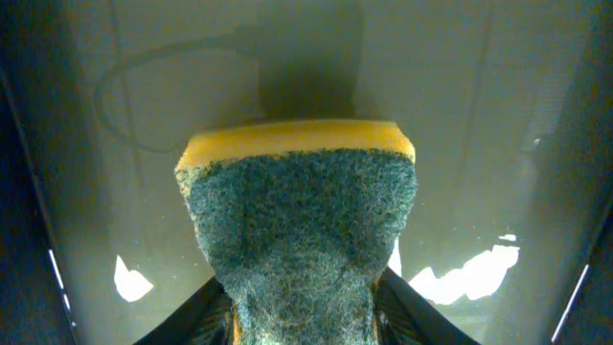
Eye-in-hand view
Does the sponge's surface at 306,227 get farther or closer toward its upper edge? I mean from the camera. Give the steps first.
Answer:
Normal (right, down, forward): [0.00, 0.33, -0.94]
Result: closer
